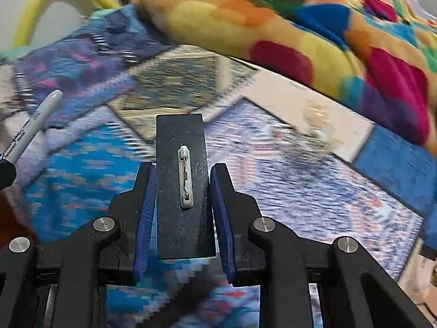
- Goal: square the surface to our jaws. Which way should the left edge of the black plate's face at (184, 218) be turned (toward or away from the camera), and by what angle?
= turn it 2 degrees toward the camera
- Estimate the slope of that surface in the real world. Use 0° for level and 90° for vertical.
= 18 degrees
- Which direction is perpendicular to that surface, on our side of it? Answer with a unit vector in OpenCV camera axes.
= (0.09, -0.33, -0.94)
